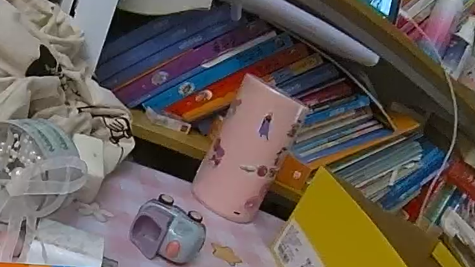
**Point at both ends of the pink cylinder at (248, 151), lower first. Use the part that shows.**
(216, 213) and (278, 89)

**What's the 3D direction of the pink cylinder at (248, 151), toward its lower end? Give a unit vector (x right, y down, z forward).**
(-0.44, 0.88, 0.19)

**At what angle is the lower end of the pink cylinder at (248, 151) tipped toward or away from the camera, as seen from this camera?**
Away from the camera by 12 degrees

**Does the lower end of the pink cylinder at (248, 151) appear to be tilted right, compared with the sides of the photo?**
No

